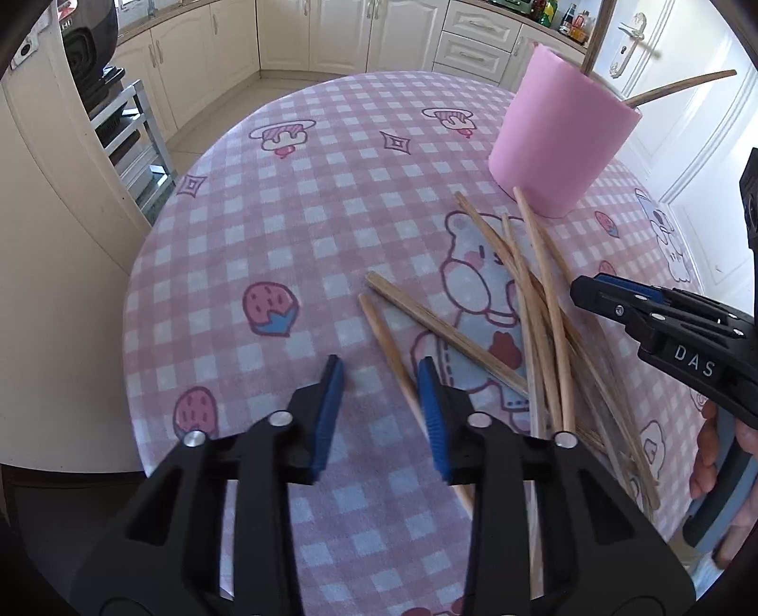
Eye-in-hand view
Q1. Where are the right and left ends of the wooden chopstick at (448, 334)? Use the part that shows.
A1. (529, 392) and (366, 275)

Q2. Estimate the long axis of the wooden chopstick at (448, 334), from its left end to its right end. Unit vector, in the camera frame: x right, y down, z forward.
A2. [0.80, 0.58, -0.16]

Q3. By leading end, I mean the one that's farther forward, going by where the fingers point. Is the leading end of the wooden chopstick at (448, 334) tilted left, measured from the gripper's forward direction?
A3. Yes.

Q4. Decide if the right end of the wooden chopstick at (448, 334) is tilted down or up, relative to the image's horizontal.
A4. Down.

